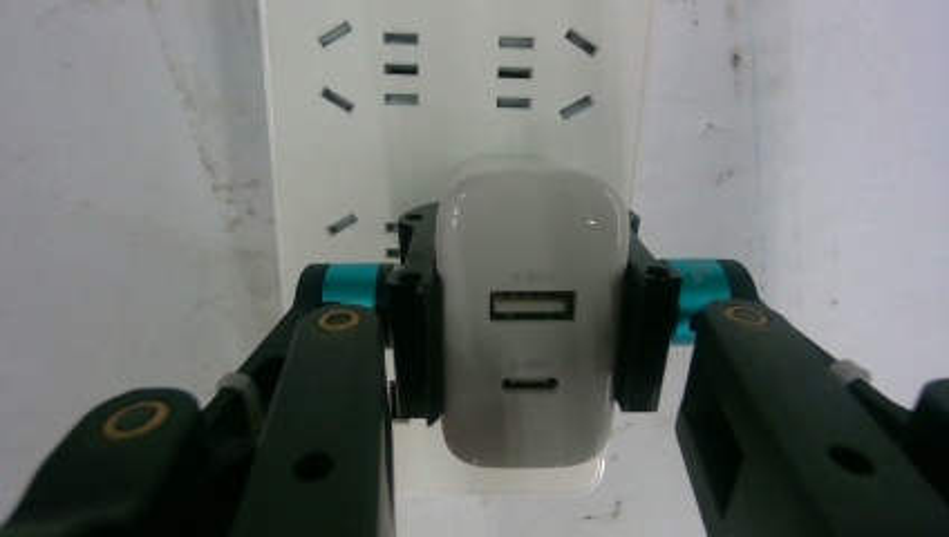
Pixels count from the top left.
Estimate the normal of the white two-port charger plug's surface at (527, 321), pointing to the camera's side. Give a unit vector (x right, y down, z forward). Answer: [0.01, 0.24, -0.97]
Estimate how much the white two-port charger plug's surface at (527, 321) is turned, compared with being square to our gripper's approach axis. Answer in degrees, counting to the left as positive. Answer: 0
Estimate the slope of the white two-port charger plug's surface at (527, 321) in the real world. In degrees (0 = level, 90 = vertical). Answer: 1°
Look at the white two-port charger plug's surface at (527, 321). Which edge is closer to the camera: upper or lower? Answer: the upper edge
